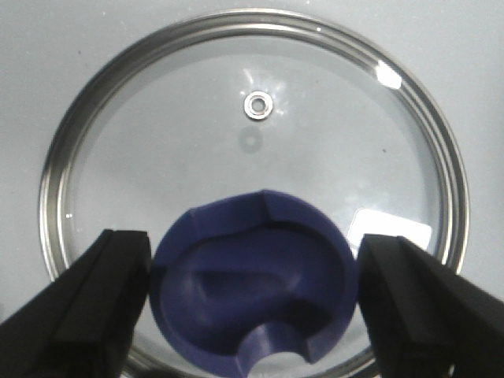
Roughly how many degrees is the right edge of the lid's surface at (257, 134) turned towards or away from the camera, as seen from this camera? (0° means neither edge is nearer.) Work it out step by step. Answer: Normal (right, down, forward): (0.00, 0.24, -0.97)
Result: away by 1 degree
